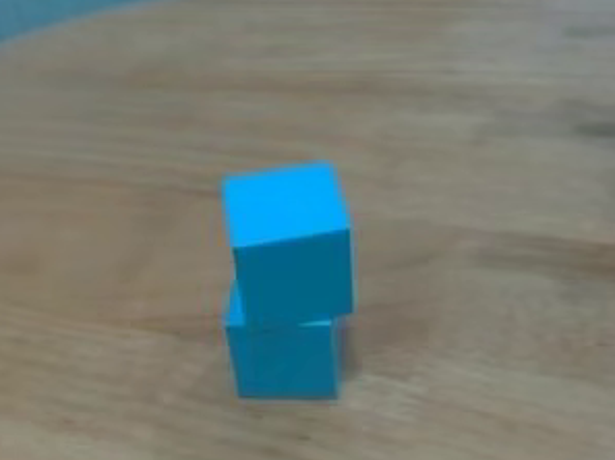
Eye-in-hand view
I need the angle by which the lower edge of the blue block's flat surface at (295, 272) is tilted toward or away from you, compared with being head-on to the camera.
away from me by 39 deg
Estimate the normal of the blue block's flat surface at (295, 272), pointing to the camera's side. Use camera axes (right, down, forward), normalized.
[0.17, 0.59, -0.79]
